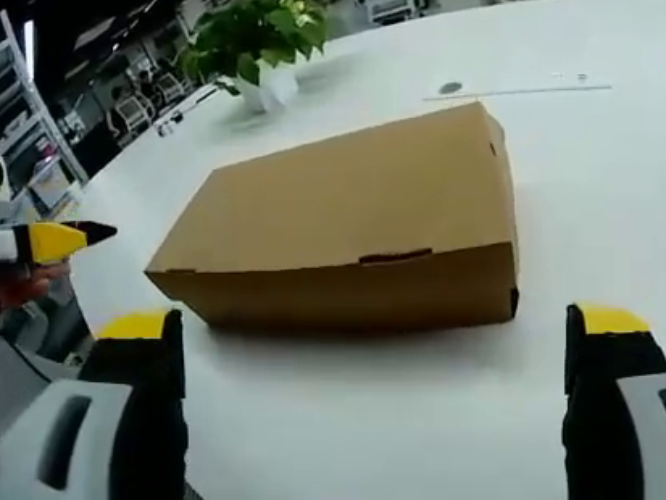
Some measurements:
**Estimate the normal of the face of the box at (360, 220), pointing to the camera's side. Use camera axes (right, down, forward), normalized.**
x=-0.42, y=-0.63, z=-0.66

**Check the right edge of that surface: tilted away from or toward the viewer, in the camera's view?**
Toward the viewer

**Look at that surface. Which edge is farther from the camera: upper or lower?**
The upper edge

